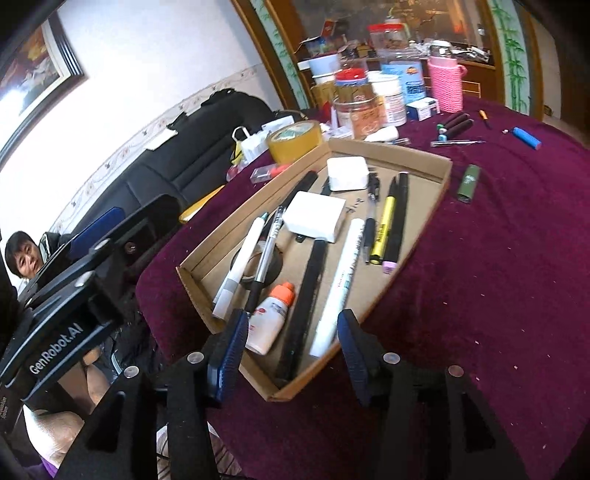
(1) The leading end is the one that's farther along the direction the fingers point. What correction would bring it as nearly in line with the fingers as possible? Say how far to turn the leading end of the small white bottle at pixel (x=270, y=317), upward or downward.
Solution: turn it down by 38°
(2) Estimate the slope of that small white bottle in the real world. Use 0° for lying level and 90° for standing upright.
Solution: 6°
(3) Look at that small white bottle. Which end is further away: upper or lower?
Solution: upper
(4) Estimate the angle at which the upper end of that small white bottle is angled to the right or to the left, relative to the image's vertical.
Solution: right by 28°
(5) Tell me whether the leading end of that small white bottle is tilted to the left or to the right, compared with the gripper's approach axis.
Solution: right
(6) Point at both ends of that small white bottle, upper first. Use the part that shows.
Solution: (x=289, y=282) and (x=252, y=351)
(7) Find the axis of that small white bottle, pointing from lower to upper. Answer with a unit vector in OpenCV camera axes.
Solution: (0.40, -0.69, 0.60)
